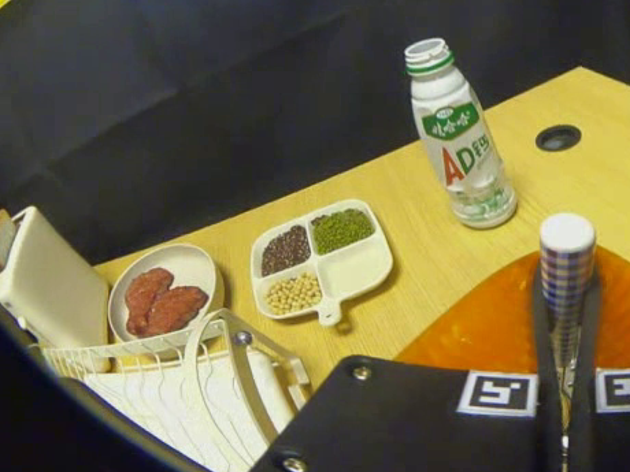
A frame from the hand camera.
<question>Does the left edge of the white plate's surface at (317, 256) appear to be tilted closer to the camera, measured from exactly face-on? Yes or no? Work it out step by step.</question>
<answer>Normal (right, down, forward): x=-0.48, y=-0.66, z=-0.58
Result: No</answer>
